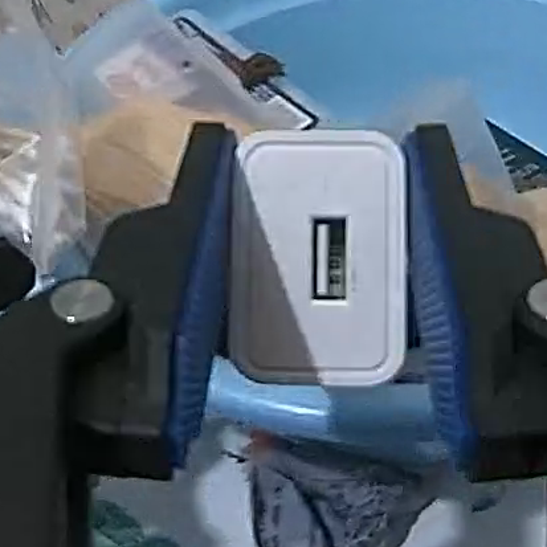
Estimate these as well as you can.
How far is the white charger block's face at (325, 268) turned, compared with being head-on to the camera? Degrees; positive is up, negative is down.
0
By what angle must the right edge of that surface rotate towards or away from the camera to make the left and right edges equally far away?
Turn it 1° away from the camera.
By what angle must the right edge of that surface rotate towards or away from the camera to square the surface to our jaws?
Turn it 1° away from the camera.
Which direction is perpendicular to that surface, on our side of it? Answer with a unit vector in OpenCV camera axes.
x=-0.07, y=0.00, z=-1.00
